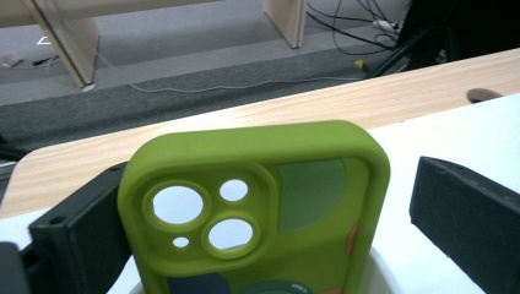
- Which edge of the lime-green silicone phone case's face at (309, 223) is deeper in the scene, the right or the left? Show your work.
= Normal (right, down, forward): (0.12, 0.43, -0.90)
Result: right
